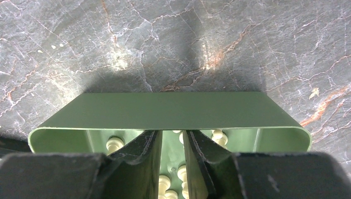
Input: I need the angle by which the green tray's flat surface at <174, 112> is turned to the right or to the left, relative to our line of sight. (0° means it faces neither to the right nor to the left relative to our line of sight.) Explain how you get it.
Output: Normal (right, down, forward): (-0.02, -0.91, -0.40)
Result: Left by 3°.
